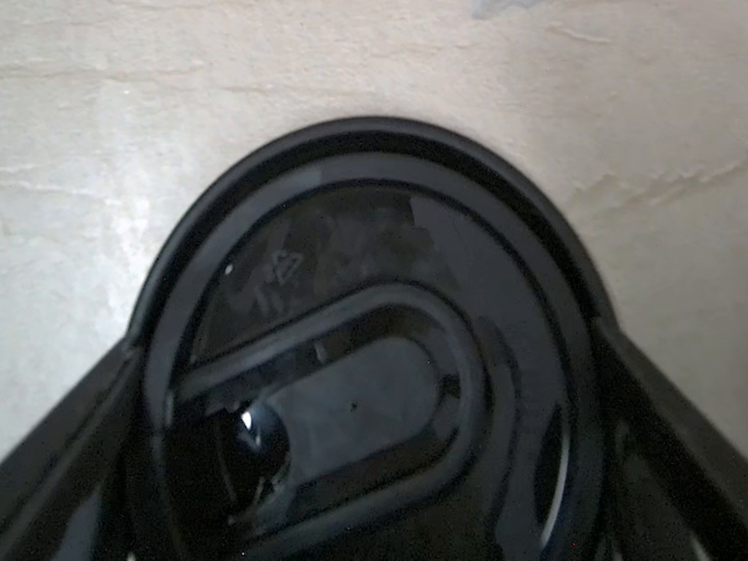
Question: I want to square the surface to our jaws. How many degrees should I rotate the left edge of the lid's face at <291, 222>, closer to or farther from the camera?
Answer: Turn it 1° farther from the camera

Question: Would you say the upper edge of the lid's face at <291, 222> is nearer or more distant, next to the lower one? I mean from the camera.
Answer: More distant

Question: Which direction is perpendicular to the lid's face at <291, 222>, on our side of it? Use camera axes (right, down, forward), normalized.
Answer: (0.02, -0.18, -0.98)

